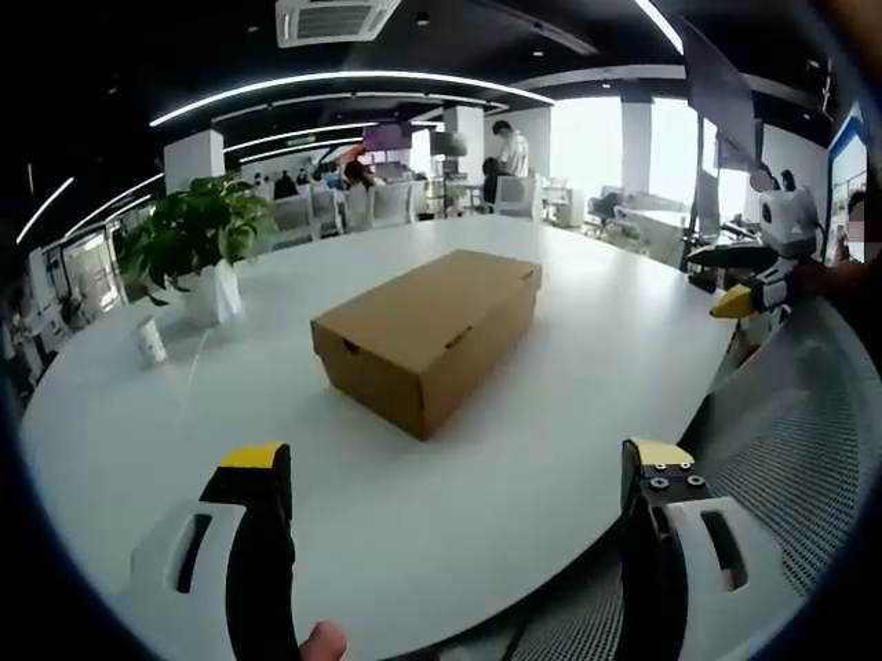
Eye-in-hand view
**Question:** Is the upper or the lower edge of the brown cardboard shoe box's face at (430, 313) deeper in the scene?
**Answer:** upper

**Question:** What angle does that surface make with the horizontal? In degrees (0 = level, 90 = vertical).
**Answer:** 1 deg

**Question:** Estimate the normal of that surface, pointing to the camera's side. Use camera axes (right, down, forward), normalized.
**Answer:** x=-0.04, y=-0.85, z=-0.53

